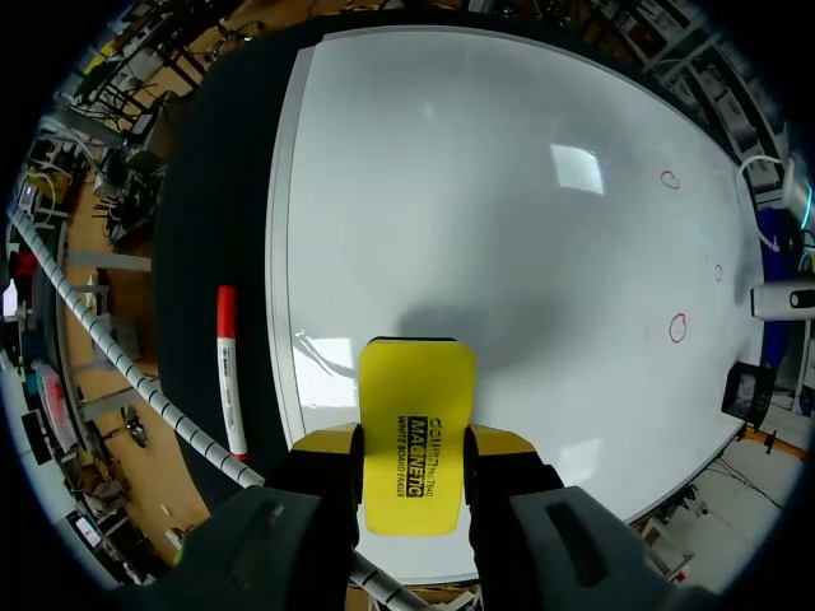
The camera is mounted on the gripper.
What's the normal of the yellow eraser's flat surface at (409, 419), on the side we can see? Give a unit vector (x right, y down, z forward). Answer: (-0.02, -0.09, -1.00)
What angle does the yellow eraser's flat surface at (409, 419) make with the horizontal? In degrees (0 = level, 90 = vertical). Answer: 7°
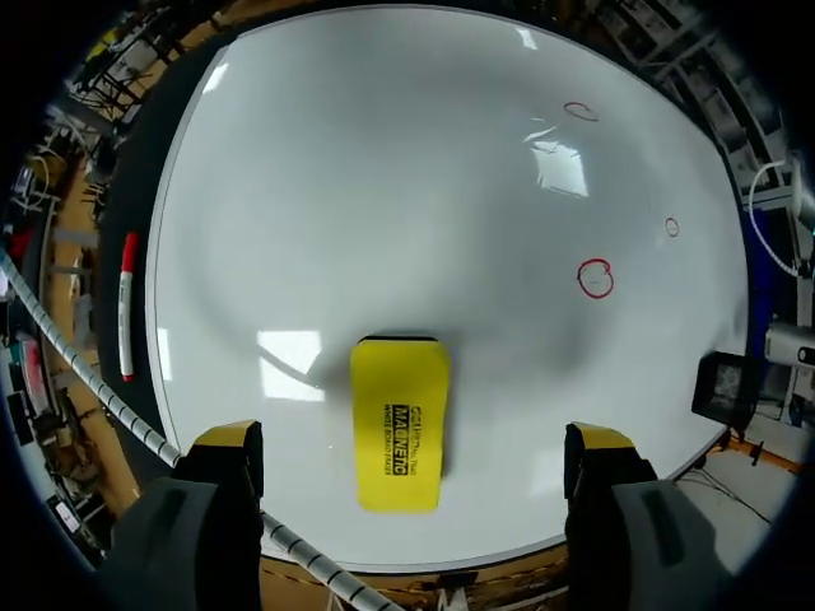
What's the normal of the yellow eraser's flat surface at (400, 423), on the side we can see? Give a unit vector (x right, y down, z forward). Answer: (0.04, 0.00, -1.00)
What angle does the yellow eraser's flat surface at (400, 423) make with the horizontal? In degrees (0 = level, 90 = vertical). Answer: 1°
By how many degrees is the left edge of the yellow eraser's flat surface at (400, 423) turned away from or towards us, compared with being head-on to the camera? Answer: towards by 1°
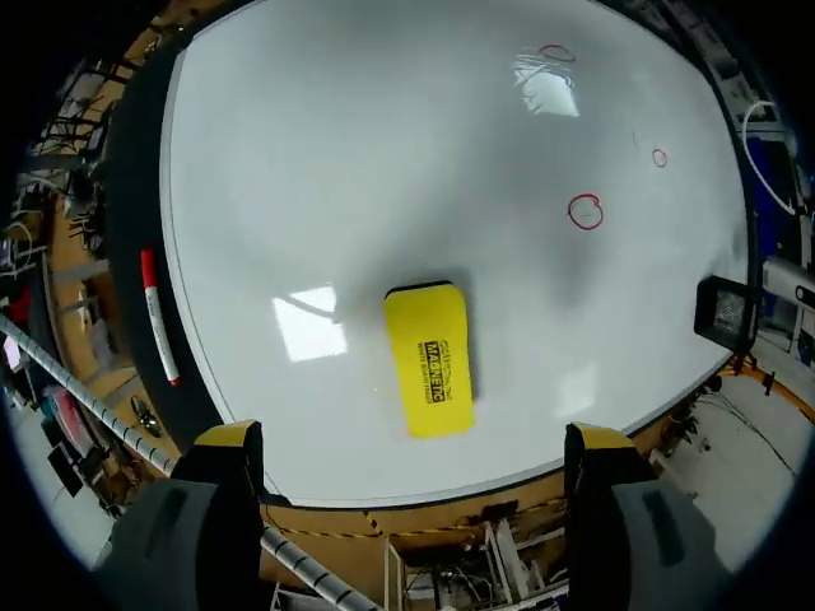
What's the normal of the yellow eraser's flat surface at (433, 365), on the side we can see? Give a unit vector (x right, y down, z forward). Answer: (0.01, 0.22, -0.98)
